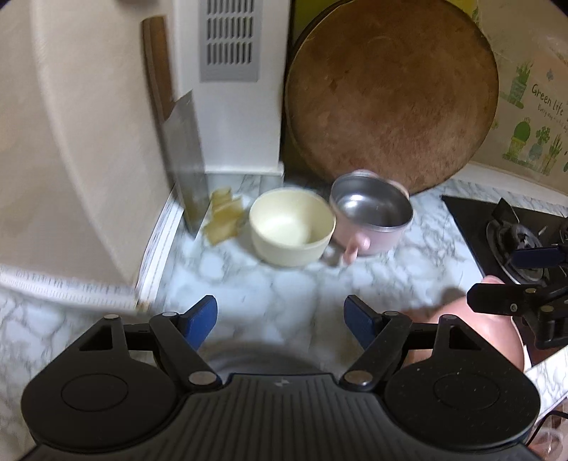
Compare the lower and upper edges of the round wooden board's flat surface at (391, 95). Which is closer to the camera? Upper
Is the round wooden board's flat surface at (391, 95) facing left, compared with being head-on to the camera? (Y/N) N
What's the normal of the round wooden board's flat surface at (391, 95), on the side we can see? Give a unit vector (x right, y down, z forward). x=0.08, y=0.75, z=-0.66
